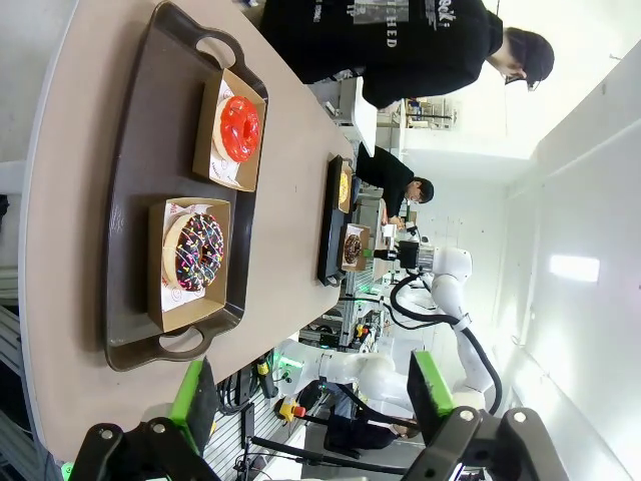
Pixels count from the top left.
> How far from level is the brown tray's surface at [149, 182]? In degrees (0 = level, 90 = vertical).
1°.
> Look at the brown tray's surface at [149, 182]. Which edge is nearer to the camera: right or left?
The left edge.
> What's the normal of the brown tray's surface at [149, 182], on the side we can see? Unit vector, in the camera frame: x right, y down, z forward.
[0.95, 0.10, -0.30]
